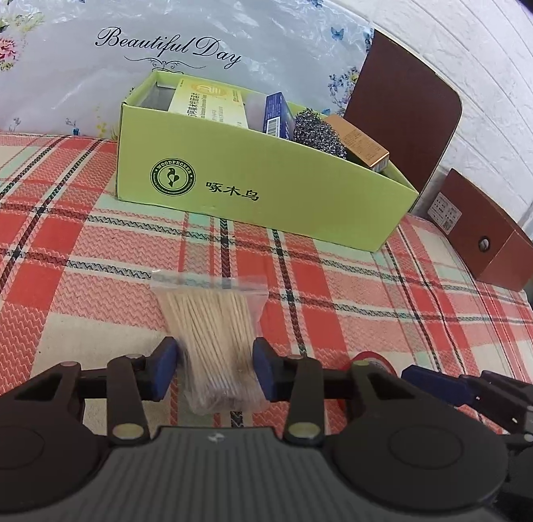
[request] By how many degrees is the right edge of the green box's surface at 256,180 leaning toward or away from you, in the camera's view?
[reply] 8° away from me
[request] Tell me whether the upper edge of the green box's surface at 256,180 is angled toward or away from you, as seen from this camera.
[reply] toward me
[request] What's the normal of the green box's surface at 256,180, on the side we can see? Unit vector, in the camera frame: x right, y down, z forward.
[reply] (0.12, 0.73, -0.67)
